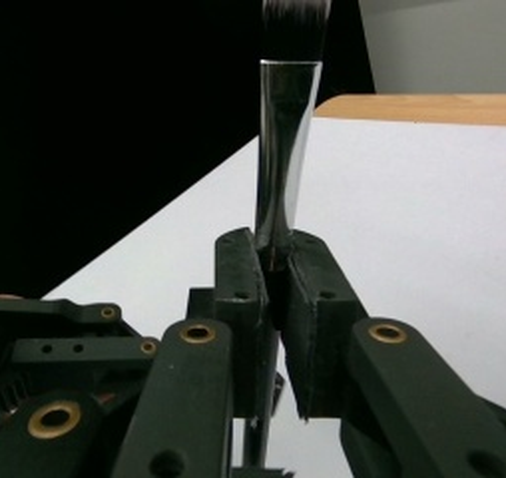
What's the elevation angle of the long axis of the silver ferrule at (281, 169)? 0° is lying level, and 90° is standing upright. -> 65 degrees
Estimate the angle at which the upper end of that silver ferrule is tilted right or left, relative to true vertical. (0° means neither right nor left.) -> Right by 25 degrees
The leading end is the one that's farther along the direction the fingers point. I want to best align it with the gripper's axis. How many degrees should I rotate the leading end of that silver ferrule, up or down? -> Turn it up by 75 degrees
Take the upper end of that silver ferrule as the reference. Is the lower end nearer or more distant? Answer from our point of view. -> More distant
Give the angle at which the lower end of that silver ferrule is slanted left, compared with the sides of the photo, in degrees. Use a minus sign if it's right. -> 5
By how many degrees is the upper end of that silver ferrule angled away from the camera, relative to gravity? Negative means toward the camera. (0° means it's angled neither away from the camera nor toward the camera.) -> 1
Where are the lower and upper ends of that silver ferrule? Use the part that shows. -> (271, 270) and (292, 60)
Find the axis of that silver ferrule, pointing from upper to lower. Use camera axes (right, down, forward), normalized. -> [-0.05, 0.84, 0.53]
